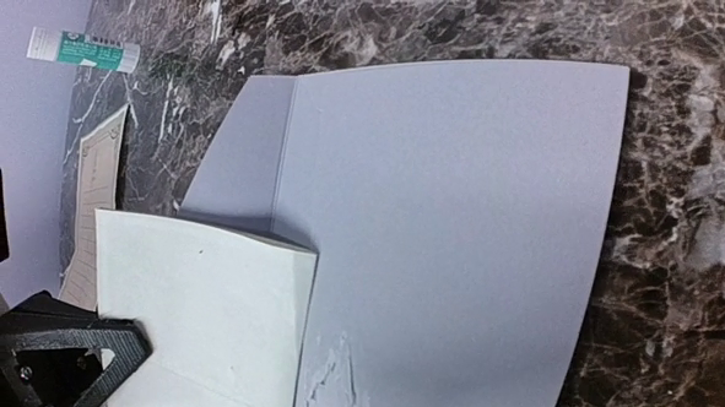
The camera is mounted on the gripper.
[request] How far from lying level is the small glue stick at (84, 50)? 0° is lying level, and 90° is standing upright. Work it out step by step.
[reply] Ends: right (138, 61); left (29, 42)
Axis, left to right (right, down, forward): [0.64, 0.10, 0.76]
Up: [-0.65, -0.10, -0.75]
Result: 89 degrees
